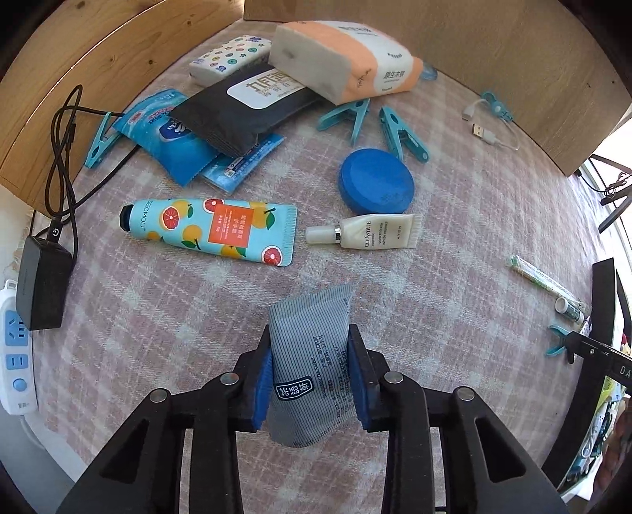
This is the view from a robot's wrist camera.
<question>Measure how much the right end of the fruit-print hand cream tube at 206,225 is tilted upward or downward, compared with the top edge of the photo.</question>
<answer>Downward by 9 degrees</answer>
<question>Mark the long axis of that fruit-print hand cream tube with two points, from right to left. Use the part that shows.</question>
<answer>294,240 and 120,214</answer>
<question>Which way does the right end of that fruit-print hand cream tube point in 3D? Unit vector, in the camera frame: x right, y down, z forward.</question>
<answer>[0.98, 0.17, 0.12]</answer>
